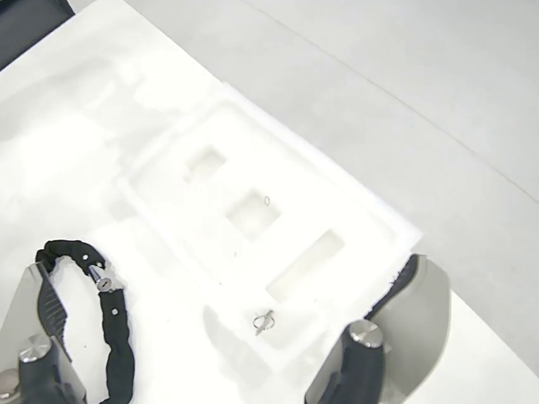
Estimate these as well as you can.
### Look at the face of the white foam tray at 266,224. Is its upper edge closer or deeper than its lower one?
deeper

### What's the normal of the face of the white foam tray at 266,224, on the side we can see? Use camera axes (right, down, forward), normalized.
[-0.01, -0.41, -0.91]

